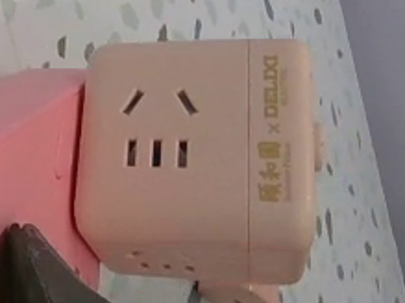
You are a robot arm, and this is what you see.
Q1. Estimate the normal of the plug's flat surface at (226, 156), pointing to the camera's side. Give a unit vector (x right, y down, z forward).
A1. [-0.07, -0.33, -0.94]

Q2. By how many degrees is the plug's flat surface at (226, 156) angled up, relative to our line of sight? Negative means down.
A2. 19

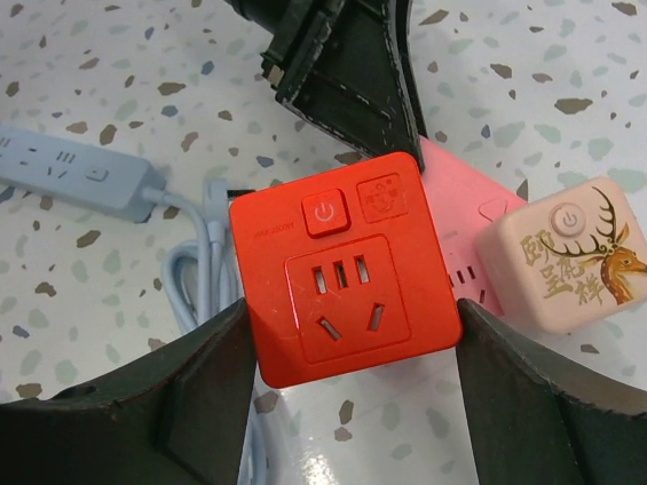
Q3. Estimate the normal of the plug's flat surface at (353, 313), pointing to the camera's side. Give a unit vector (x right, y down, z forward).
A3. [-0.16, -0.17, -0.97]

